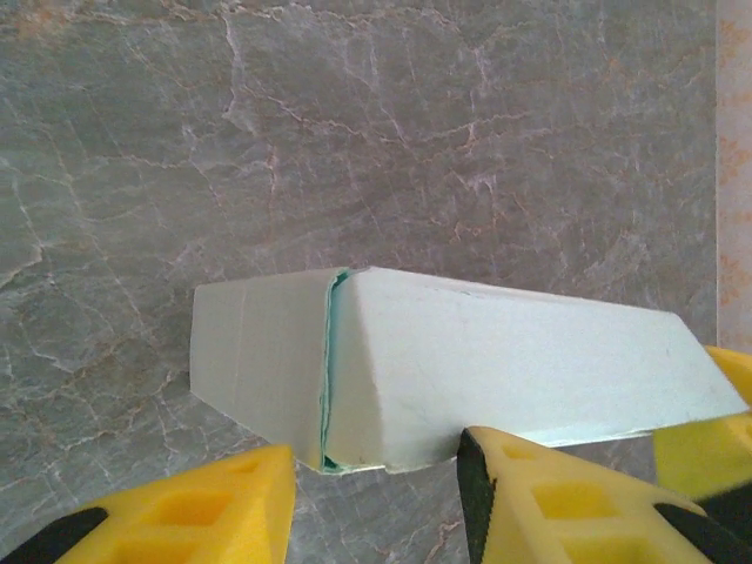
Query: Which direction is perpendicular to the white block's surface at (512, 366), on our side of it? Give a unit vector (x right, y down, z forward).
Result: (0.50, -0.41, -0.76)
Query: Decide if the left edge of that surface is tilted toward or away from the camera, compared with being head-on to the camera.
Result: Toward the camera
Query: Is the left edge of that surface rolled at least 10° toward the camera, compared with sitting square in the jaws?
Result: Yes
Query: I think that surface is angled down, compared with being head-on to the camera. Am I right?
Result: No
